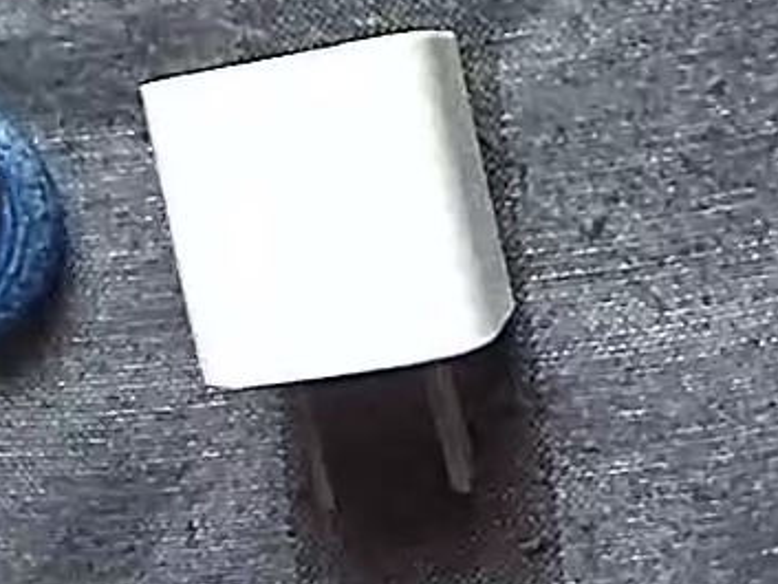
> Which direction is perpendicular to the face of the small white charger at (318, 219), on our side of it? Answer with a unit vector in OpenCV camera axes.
[-0.17, 0.08, -0.98]
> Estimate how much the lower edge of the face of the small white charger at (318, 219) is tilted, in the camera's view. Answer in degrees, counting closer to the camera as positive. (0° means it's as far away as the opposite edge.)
-1
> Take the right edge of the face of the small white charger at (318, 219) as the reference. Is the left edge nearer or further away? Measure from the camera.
further away
